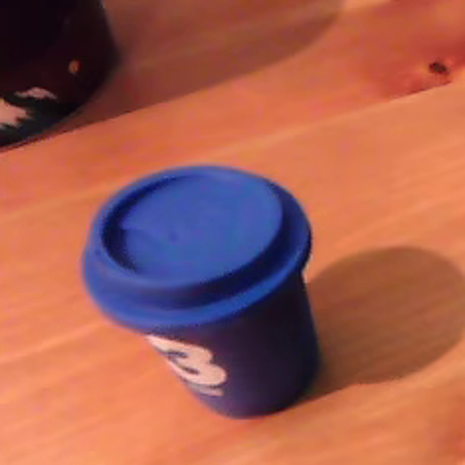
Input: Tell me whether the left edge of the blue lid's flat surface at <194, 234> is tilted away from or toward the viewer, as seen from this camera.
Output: away
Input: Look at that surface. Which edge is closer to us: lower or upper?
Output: lower
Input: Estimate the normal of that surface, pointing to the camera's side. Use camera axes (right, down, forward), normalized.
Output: [-0.25, -0.70, -0.67]
